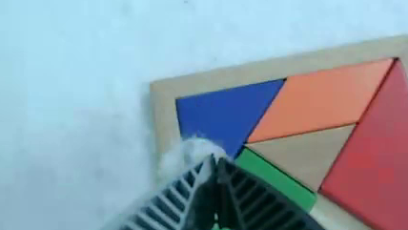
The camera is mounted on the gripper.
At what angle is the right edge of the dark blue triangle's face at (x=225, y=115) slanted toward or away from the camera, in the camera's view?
toward the camera by 1 degree

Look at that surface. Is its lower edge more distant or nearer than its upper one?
nearer

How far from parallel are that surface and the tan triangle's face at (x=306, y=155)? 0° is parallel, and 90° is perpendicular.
7 degrees

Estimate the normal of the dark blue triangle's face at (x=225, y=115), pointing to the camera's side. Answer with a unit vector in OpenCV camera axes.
(-0.06, -0.20, -0.98)

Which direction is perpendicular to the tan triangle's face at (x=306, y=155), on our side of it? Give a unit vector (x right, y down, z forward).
(0.00, -0.11, -0.99)

